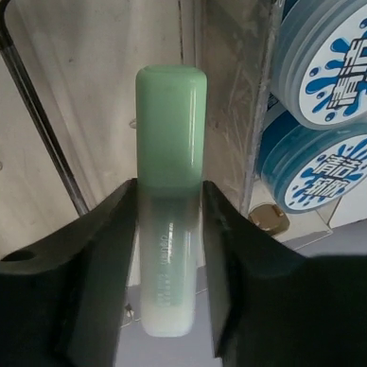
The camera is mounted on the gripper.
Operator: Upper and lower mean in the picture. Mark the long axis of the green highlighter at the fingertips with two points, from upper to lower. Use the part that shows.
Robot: 168,65 and 169,336
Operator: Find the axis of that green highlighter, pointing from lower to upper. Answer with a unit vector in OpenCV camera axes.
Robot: (0.01, -0.88, -0.47)
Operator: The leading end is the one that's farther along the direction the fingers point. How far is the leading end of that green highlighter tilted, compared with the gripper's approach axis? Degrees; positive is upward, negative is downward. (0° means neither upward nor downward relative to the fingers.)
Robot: 62
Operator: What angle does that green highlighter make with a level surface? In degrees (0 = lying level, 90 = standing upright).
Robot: 24 degrees.
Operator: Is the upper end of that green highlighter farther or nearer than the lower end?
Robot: Nearer.
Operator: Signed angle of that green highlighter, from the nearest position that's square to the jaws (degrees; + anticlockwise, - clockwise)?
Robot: -1
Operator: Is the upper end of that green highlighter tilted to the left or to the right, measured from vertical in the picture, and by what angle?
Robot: 0 degrees.
